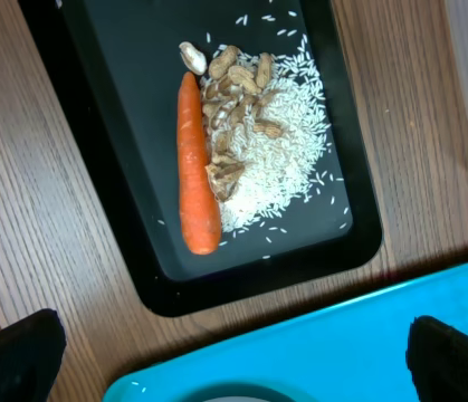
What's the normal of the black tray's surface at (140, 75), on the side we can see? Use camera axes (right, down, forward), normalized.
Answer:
[-0.03, 0.24, -0.97]
